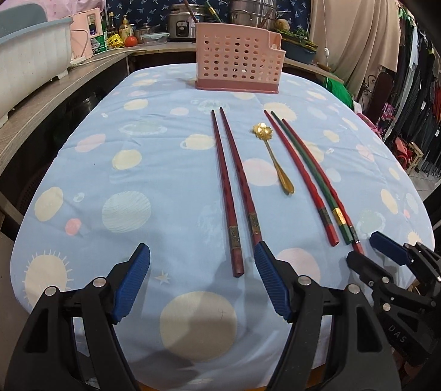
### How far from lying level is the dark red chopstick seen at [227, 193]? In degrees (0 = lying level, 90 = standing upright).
0 deg

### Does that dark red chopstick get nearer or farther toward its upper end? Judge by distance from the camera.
farther

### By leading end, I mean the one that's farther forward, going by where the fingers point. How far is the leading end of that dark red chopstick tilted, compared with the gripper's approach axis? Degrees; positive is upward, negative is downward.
37

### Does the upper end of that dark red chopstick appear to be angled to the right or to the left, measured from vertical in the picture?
left

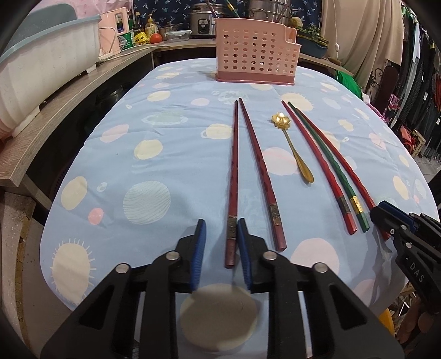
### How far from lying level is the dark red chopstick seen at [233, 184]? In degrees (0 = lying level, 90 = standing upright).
1 deg

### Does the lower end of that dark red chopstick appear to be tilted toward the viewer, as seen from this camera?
yep

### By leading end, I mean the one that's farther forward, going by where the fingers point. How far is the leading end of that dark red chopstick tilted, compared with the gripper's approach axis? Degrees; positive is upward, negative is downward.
36

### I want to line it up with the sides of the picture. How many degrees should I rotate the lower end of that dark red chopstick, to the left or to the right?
turn it 3 deg right

